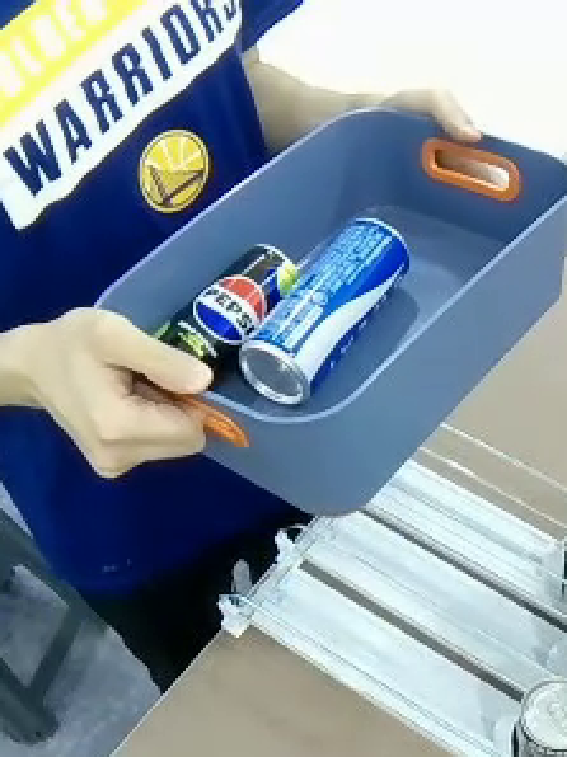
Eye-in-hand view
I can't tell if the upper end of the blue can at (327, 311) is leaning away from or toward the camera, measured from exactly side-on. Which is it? away
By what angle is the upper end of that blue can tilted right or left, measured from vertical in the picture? 39° right
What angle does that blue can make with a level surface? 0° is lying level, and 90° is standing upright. 5°
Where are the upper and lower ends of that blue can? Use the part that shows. (394, 229) and (261, 394)
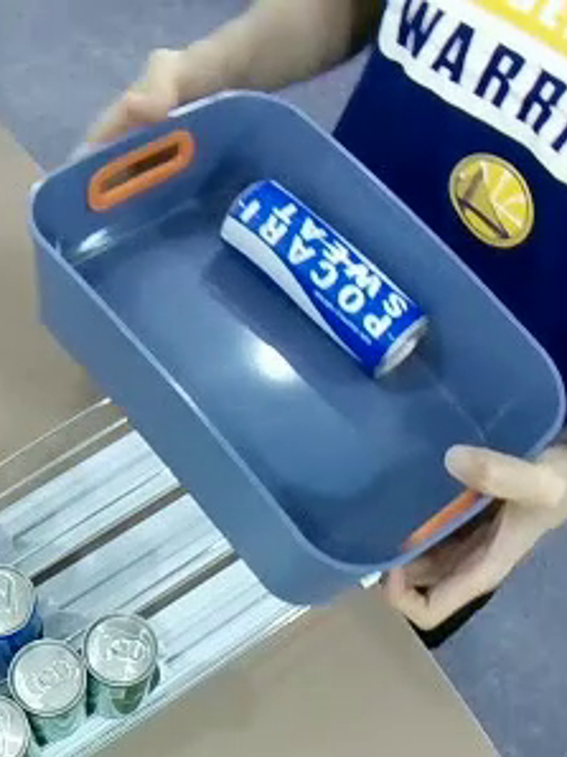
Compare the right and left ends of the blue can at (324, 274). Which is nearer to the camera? right
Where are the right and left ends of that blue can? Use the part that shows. (407, 354) and (238, 197)
